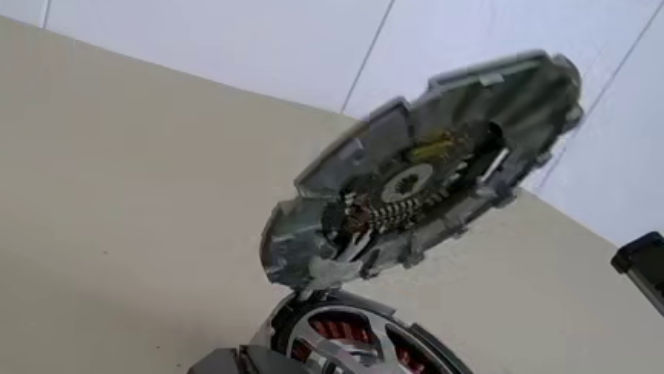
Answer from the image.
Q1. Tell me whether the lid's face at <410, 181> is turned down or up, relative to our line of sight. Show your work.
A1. Normal (right, down, forward): x=0.41, y=0.73, z=-0.55
Result: Down.

